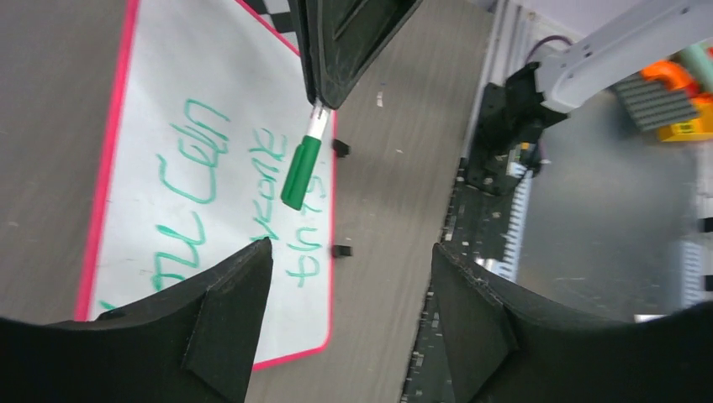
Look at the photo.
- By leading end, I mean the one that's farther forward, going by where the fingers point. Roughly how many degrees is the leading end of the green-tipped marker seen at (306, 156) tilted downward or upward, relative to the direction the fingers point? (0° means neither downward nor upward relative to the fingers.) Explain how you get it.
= Ends: upper (324, 103); lower (288, 207)
Axis, lower to upper (right, down, forward): x=0.32, y=-0.95, z=0.05
Fingers: x=0.00, y=-0.76, z=0.65
Result: 37° up
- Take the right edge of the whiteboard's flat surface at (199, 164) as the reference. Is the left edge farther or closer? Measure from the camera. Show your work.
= Normal (right, down, forward): x=0.88, y=-0.10, z=-0.46
Result: closer
